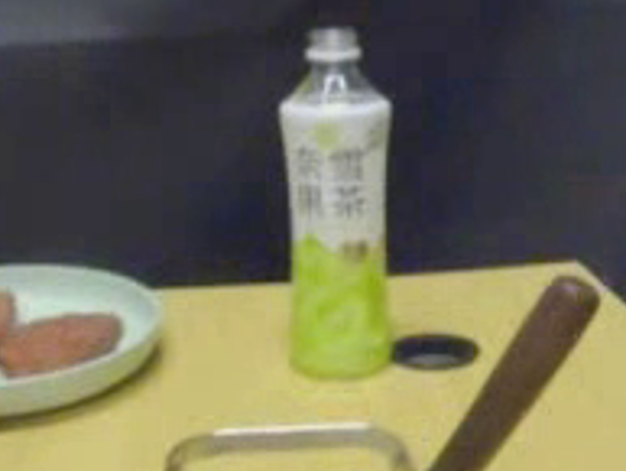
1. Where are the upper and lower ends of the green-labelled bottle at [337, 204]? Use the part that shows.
[333, 30] and [340, 378]
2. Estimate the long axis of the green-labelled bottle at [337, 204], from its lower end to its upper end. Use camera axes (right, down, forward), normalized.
x=-0.02, y=-0.97, z=-0.25
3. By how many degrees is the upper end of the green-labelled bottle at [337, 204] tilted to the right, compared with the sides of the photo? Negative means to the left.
-1
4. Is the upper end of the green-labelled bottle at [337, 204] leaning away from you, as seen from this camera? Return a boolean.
False
